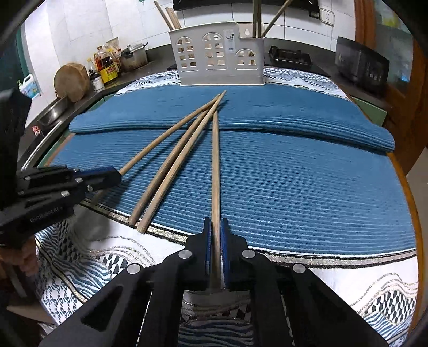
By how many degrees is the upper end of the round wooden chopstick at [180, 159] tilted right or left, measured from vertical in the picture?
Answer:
31° right
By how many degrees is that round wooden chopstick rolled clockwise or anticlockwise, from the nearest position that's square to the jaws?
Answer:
28° clockwise
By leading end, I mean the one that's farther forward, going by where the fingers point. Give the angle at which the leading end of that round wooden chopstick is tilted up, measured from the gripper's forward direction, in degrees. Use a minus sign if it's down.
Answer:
43
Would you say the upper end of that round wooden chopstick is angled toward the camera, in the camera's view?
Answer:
Nope
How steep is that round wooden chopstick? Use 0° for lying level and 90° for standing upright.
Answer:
4°
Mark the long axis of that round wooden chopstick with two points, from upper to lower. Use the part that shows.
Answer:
[226, 91] and [140, 232]
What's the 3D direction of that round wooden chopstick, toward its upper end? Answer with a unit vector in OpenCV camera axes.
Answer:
[0.33, -0.77, 0.54]
